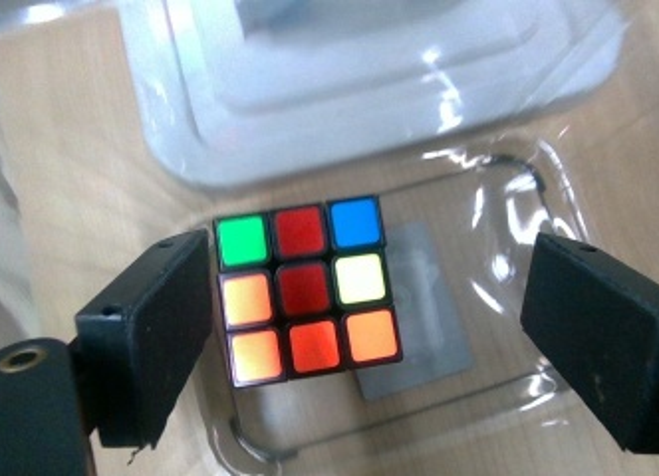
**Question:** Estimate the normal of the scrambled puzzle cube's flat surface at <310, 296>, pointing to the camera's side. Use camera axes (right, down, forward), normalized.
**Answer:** [0.05, -0.14, -0.99]

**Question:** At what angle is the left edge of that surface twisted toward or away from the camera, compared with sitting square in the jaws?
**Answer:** toward by 2 degrees

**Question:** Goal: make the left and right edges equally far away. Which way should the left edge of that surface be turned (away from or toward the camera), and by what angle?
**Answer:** turn it away from the camera by 1 degree

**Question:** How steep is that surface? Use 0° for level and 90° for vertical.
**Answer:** 2 degrees

